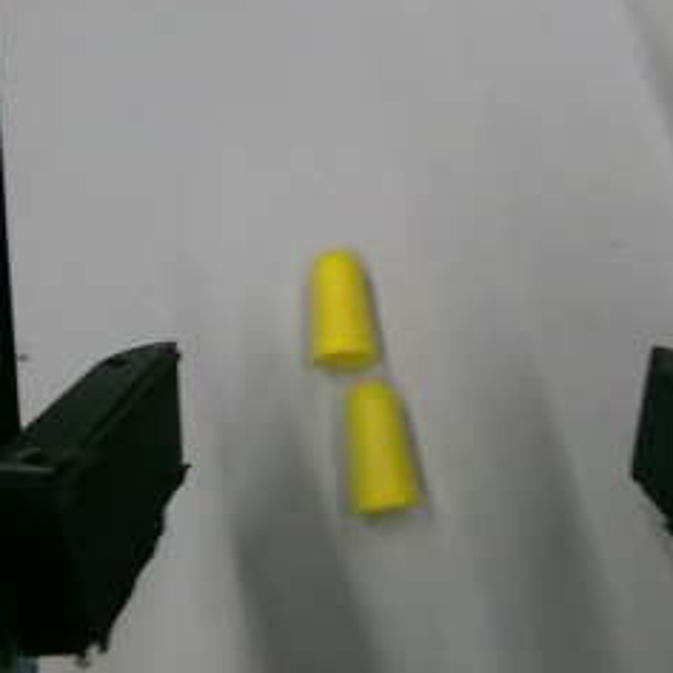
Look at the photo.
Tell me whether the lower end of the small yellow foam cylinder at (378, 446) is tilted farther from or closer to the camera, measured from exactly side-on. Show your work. Ends: lower (388, 512); upper (367, 382)
Axis, upper to lower (right, down, forward): [0.12, 0.88, -0.46]
Result: closer
